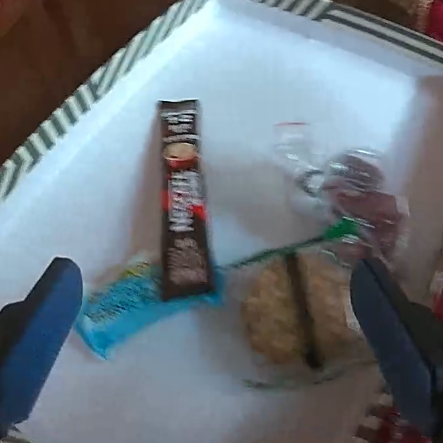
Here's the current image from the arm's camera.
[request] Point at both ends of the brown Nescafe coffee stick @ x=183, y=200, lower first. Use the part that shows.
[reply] x=189, y=299 and x=179, y=101
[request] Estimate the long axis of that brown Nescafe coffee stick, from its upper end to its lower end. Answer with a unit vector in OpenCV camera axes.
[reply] [0.10, 0.79, -0.60]
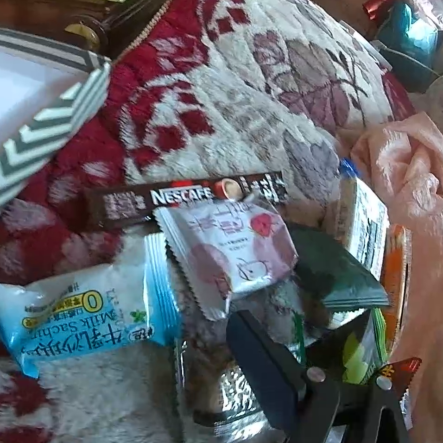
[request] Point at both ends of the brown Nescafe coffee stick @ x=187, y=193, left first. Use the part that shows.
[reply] x=89, y=211 and x=284, y=177
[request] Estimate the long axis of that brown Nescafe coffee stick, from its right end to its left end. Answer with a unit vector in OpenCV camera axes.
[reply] [-0.80, 0.19, -0.57]
